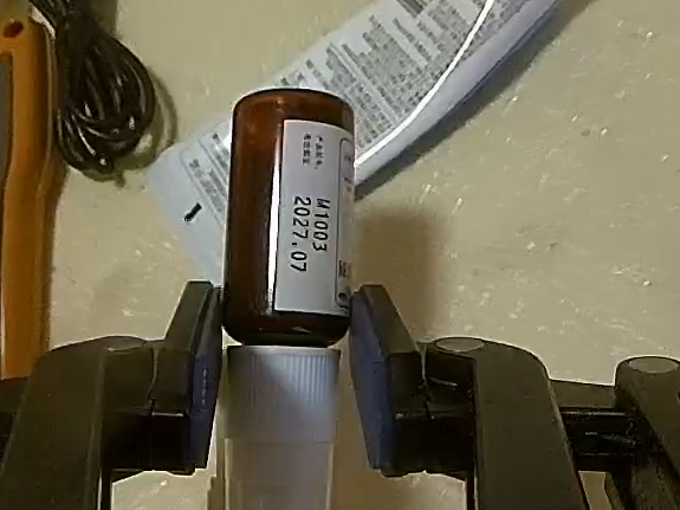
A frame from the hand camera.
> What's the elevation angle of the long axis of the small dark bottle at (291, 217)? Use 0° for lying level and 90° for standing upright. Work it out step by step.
Ends: lower (283, 345); upper (298, 89)
Axis, upper to lower (right, down, forward): [-0.04, 0.98, -0.20]
Up: [-0.20, -0.27, -0.94]
Result: 4 degrees
